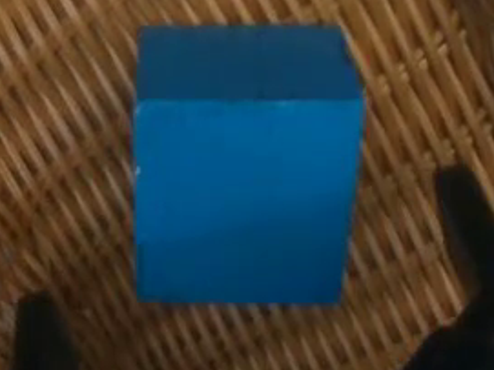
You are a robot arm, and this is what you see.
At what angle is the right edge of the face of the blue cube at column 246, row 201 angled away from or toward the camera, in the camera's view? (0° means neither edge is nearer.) 2° away
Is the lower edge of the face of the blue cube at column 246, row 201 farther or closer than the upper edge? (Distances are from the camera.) Farther
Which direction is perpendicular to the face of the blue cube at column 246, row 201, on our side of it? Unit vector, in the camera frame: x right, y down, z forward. [0.04, 0.41, -0.91]
